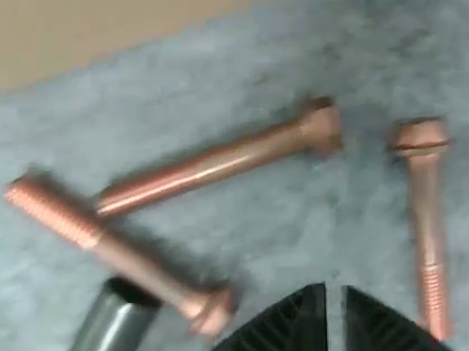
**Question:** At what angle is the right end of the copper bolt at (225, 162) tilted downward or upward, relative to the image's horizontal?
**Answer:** up by 20 degrees

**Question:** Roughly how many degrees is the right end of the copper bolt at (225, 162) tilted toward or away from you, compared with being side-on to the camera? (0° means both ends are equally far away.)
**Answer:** toward by 15 degrees

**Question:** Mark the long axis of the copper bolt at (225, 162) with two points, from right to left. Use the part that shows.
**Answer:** (341, 120) and (95, 208)

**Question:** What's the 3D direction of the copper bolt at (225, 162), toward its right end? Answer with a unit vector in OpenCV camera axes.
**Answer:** [0.91, -0.34, -0.23]

